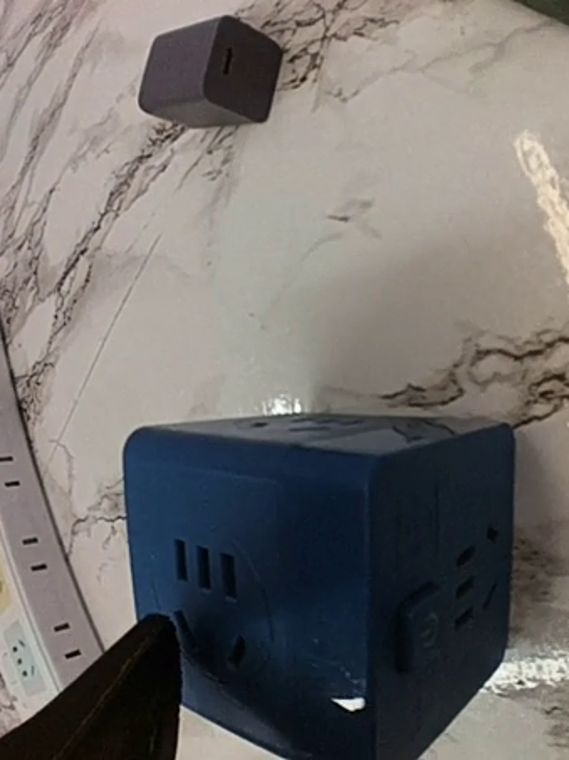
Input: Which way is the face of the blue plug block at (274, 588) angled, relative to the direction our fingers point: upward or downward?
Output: up
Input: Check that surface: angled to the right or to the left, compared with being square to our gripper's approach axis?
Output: left
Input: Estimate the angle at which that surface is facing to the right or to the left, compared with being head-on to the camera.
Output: left by 42 deg
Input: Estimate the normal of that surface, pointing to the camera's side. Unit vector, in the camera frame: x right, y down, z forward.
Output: (-0.63, 0.00, -0.78)
